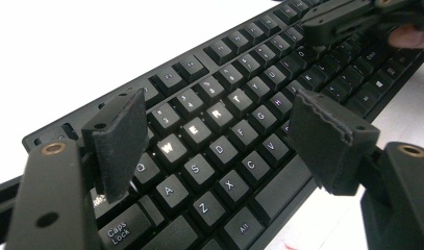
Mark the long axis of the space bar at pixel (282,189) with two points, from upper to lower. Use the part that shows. (307,163) and (257,214)
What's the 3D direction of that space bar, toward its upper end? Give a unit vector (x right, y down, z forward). (0.74, -0.50, 0.45)
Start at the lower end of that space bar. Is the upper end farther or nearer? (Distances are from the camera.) farther
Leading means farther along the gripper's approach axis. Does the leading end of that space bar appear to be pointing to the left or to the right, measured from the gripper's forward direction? right
